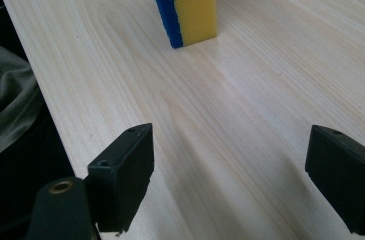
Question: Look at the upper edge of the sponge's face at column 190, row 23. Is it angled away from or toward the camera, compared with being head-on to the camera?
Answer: toward the camera

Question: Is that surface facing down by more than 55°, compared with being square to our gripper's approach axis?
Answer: nope

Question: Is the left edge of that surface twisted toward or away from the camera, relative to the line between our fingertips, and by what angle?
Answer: 17° toward the camera

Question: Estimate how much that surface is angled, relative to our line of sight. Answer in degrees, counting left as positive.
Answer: -17

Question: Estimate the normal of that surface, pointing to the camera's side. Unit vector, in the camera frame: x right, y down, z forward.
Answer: (0.24, 0.83, -0.50)

